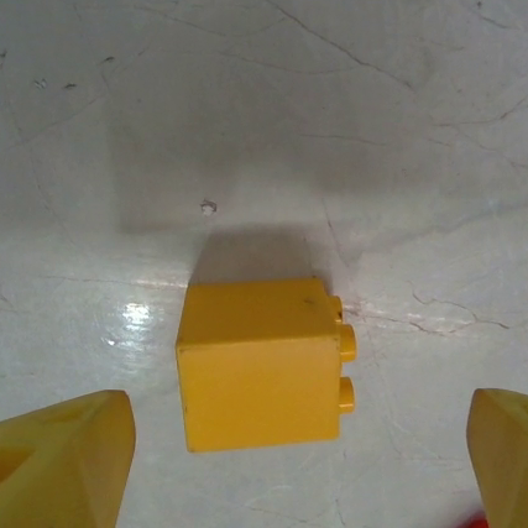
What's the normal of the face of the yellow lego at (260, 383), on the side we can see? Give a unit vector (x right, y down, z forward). (0.06, 0.39, -0.92)
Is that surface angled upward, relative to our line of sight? No.
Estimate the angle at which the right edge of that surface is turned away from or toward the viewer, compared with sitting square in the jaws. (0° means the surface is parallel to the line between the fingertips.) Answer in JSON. {"direction": "away", "degrees": 7}
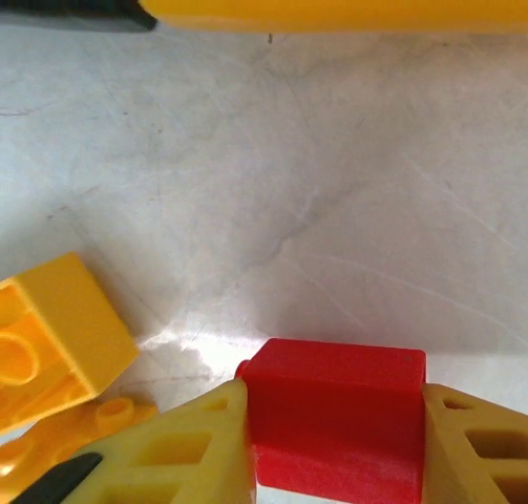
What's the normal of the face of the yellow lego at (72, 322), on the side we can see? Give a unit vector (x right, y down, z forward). (0.86, -0.39, -0.33)
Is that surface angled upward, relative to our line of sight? Yes.
